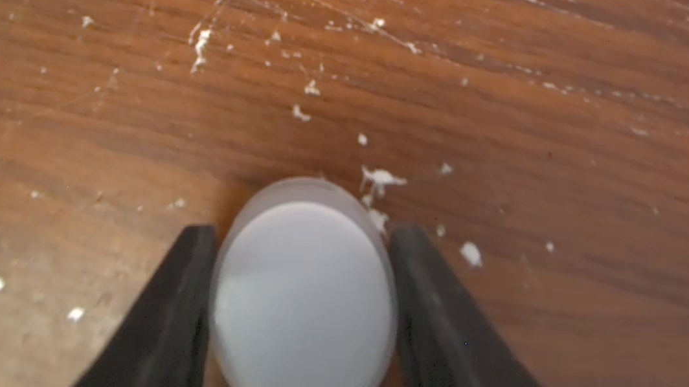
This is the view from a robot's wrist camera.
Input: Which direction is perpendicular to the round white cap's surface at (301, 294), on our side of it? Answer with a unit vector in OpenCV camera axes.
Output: x=0.13, y=0.17, z=-0.98
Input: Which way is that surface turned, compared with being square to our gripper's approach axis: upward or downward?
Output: upward
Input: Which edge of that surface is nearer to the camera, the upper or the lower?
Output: the upper edge
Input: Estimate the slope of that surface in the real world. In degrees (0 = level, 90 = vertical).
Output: 2 deg
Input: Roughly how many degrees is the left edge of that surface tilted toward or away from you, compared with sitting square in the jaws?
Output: 0 deg
